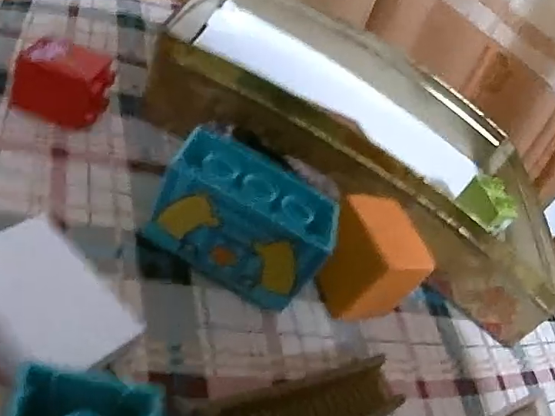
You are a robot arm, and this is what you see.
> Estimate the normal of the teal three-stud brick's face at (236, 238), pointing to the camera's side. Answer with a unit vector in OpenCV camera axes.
(-0.15, 0.53, -0.84)
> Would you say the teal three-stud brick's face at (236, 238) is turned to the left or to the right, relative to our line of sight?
left
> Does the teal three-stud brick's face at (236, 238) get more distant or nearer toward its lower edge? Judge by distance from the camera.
more distant
